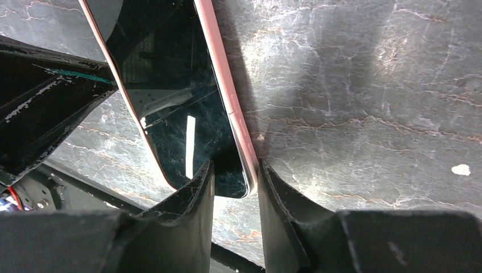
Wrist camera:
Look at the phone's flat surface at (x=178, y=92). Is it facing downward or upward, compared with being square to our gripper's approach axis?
Upward.
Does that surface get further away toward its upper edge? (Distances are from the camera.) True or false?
False.
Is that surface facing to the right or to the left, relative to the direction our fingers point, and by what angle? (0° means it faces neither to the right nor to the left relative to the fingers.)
24° to the left.
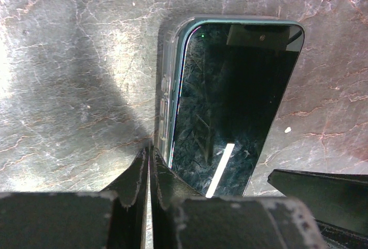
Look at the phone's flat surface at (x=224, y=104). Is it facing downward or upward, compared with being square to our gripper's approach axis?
Upward.
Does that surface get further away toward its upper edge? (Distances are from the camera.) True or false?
False.
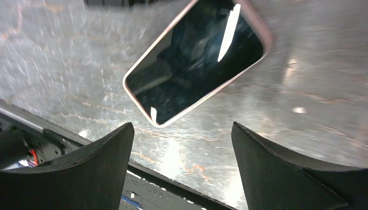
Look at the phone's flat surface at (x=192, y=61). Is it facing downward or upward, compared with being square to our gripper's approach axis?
Upward.
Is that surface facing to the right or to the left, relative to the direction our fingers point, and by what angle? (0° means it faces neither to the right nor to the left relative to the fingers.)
22° to the left.
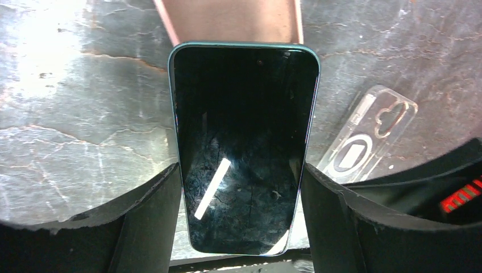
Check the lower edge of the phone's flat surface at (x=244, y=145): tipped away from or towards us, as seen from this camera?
Away from us.
